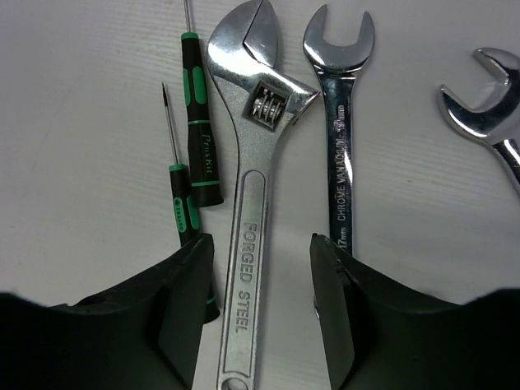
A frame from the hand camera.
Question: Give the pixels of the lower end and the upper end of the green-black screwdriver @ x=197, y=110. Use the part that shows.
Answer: x=208, y=206 and x=185, y=0

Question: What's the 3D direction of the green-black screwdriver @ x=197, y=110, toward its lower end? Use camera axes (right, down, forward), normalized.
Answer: [0.10, 0.99, 0.06]

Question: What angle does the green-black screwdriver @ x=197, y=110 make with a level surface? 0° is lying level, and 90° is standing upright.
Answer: 4 degrees

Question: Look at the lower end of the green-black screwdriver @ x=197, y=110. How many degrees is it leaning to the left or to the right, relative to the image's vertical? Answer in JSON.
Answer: {"direction": "right", "degrees": 6}

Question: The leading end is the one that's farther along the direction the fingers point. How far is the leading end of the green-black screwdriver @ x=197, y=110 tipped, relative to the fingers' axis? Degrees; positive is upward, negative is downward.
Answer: 45

